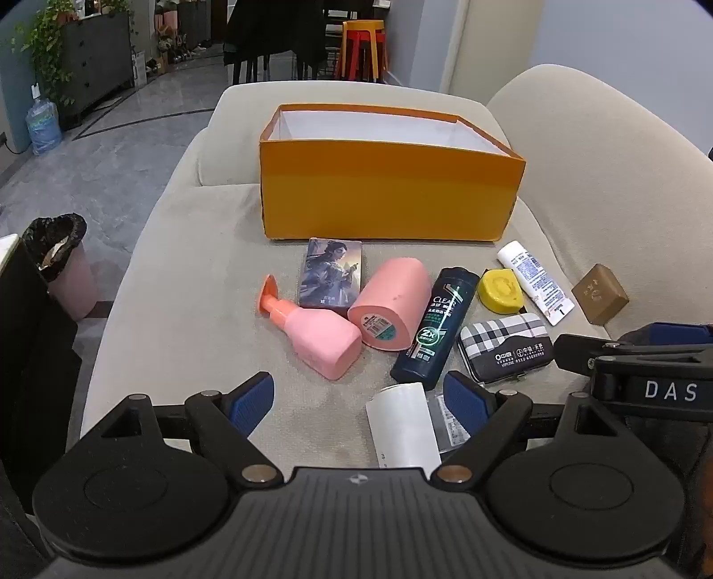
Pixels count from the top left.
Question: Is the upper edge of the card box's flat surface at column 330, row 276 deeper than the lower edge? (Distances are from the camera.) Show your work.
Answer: Normal (right, down, forward): (0.08, -0.62, -0.78)
Result: yes

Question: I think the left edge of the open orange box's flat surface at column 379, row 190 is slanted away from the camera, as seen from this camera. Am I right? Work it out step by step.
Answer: Normal (right, down, forward): (0.11, 0.69, -0.71)
Result: no

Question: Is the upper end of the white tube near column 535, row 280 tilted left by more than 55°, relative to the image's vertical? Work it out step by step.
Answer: Ends: upper column 506, row 244; lower column 563, row 319
Result: no

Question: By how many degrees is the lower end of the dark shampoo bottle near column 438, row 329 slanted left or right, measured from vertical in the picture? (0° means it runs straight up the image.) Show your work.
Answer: Ends: lower column 411, row 390; upper column 463, row 267
Result: 23° left

